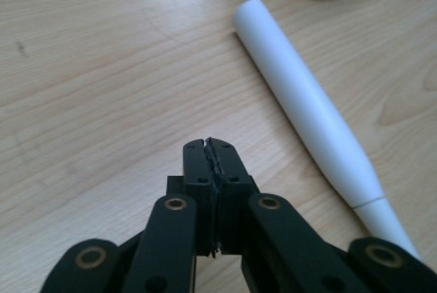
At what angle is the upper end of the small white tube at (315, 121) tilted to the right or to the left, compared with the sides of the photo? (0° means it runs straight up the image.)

33° left.

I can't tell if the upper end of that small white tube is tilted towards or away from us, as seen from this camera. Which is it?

Away.

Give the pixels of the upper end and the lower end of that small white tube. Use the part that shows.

(240, 6) and (406, 259)

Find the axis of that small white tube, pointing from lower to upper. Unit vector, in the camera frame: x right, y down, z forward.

(-0.41, -0.86, 0.29)

